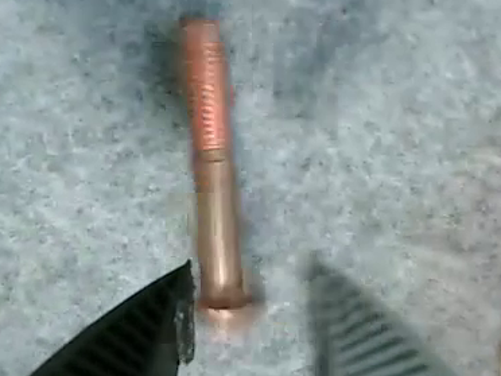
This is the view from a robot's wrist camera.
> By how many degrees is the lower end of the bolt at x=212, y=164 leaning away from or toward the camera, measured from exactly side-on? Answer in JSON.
{"direction": "away", "degrees": 25}
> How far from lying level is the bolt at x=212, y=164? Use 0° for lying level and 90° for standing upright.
2 degrees
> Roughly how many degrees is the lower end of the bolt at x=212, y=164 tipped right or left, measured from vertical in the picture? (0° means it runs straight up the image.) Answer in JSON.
{"direction": "right", "degrees": 5}
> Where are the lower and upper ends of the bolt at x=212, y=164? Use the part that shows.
x=224, y=310 and x=199, y=15
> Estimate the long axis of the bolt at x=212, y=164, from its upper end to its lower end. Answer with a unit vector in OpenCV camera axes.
x=0.05, y=0.90, z=0.44
